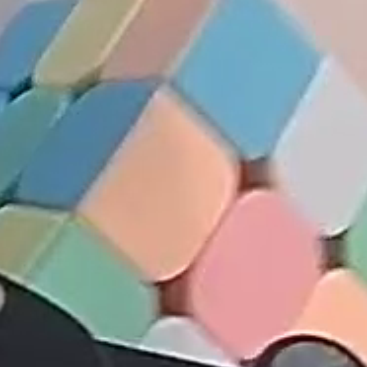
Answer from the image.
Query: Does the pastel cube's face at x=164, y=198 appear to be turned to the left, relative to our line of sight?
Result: No
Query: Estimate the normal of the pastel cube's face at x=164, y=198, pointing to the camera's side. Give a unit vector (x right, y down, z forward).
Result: (0.57, -0.03, -0.82)
